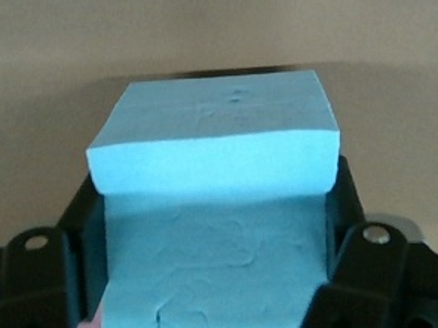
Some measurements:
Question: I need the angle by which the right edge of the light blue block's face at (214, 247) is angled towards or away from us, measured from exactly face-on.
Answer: towards us by 4°

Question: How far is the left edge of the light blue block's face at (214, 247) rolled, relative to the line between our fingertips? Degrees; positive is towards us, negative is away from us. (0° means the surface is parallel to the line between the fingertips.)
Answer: 0

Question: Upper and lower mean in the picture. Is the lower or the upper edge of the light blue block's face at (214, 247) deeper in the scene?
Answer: the lower edge

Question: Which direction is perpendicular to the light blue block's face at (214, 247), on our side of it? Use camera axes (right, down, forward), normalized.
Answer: x=-0.06, y=0.19, z=-0.98

